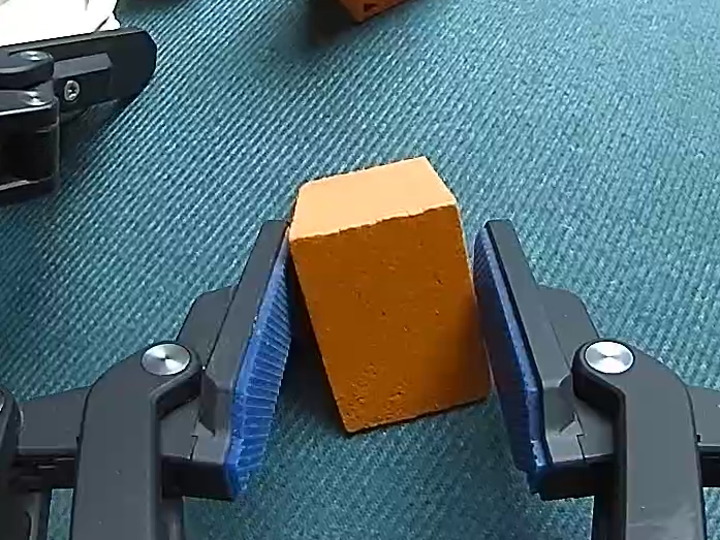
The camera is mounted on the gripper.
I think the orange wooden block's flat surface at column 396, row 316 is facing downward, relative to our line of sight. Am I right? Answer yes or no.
yes
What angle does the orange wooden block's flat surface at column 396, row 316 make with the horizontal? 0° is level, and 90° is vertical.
45°
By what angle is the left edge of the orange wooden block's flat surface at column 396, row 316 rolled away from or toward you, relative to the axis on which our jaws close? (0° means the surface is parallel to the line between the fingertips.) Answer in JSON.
{"direction": "toward", "degrees": 6}
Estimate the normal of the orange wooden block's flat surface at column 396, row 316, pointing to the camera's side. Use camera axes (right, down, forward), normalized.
x=0.06, y=0.36, z=-0.93
